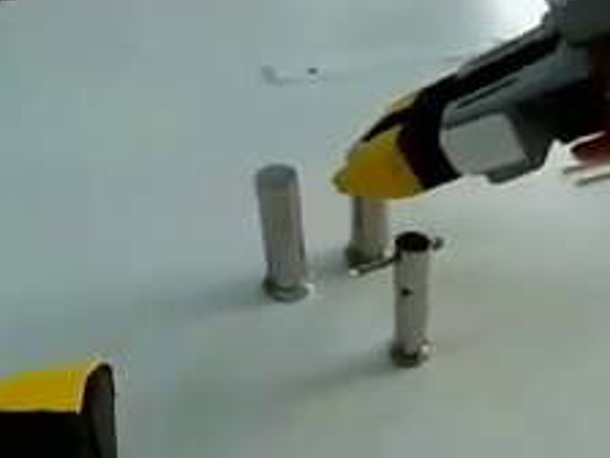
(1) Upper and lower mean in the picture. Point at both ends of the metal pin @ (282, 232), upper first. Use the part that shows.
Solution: (274, 164) and (291, 301)
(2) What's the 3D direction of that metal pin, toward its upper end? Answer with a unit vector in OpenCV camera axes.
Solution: (-0.08, -0.82, -0.57)
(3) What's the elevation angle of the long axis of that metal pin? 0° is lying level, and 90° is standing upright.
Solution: 89 deg.
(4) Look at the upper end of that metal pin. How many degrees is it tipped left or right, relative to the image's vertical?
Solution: Left by 7 deg.
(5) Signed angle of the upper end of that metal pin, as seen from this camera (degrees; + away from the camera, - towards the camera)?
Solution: -35
